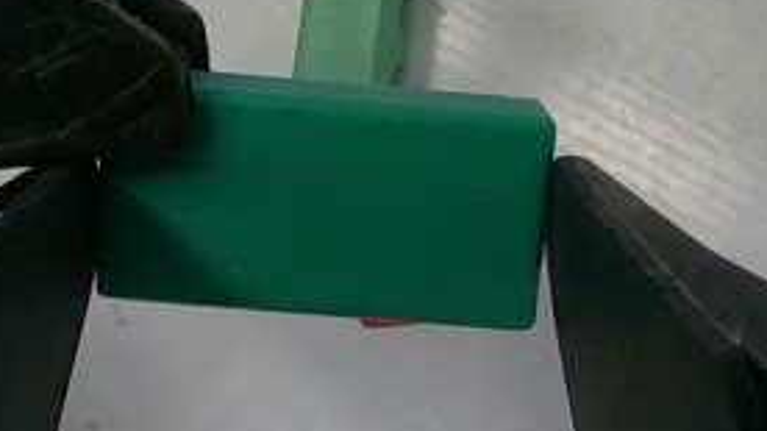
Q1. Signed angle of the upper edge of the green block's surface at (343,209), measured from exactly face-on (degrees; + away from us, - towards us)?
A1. -20

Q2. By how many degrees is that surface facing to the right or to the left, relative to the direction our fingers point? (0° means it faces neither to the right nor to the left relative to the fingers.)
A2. 0°

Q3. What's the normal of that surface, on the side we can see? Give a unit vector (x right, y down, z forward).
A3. (0.02, 0.34, -0.94)

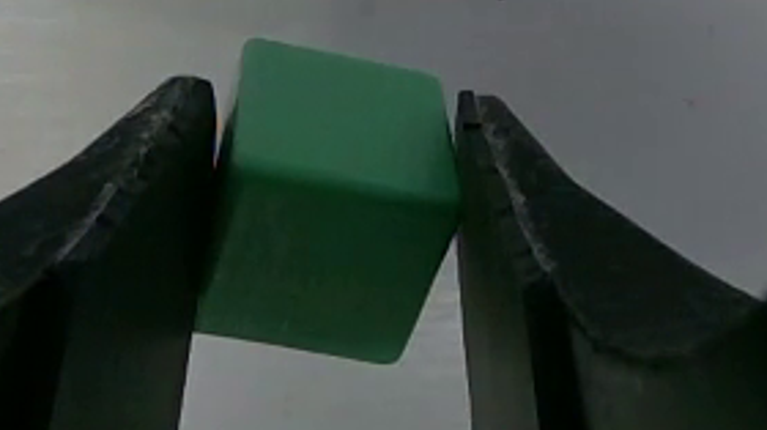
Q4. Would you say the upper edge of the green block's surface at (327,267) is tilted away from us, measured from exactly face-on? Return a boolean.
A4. false

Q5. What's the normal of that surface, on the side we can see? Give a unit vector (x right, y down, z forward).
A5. (0.05, 0.65, -0.76)

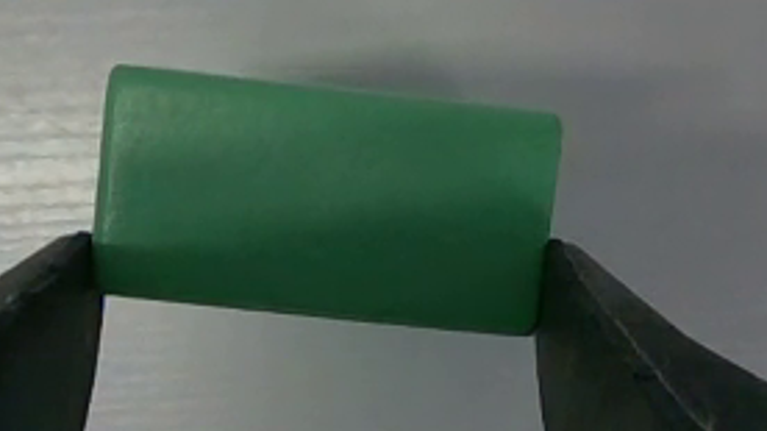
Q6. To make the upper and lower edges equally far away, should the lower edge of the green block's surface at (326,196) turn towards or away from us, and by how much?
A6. turn it 2° towards us

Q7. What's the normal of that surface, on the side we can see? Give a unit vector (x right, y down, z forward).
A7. (0.05, 0.06, -1.00)

